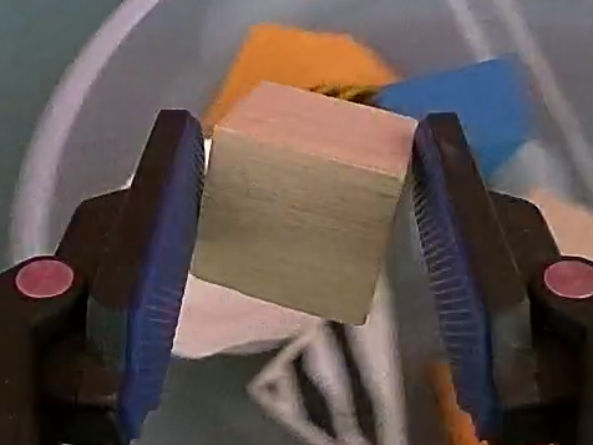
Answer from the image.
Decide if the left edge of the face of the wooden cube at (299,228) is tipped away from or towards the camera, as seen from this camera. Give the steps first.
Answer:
Normal (right, down, forward): x=-0.23, y=0.52, z=-0.82
Result: away
